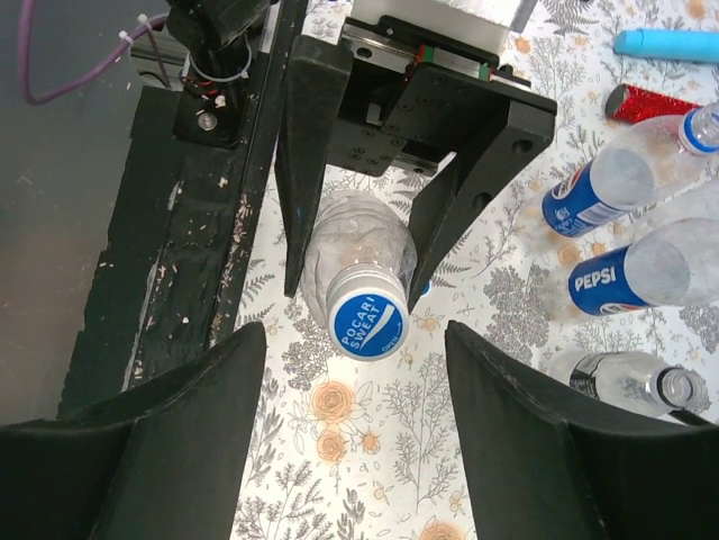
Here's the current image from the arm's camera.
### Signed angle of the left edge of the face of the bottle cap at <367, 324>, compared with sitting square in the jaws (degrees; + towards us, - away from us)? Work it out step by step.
Normal (right, down, forward): [0.03, 0.26, -0.97]
Line between the fingertips: [1.00, 0.00, -0.01]
Result: 2

